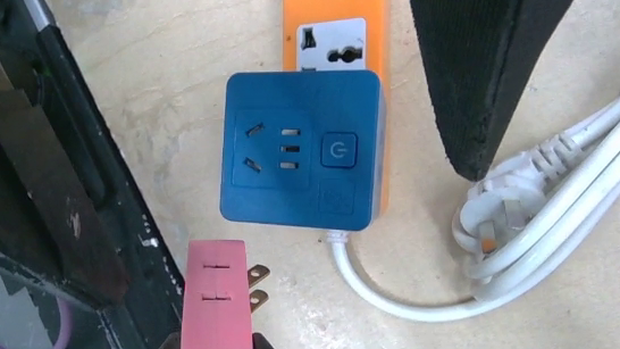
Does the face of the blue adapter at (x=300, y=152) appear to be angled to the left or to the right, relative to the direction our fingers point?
to the left
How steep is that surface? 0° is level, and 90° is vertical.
2°
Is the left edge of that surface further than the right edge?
yes
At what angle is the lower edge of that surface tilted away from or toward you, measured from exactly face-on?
away from me by 1°
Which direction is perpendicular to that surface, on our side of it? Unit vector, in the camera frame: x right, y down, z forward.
(-0.21, 0.05, -0.98)
